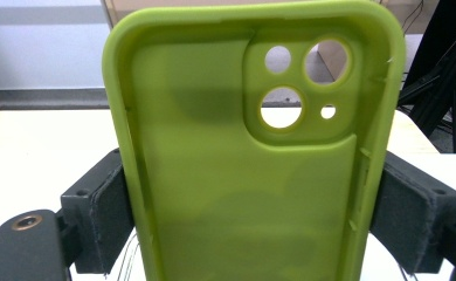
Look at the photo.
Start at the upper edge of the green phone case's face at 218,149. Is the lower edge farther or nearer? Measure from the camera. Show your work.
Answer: Normal (right, down, forward): [0.01, 0.30, -0.95]
Result: Farther
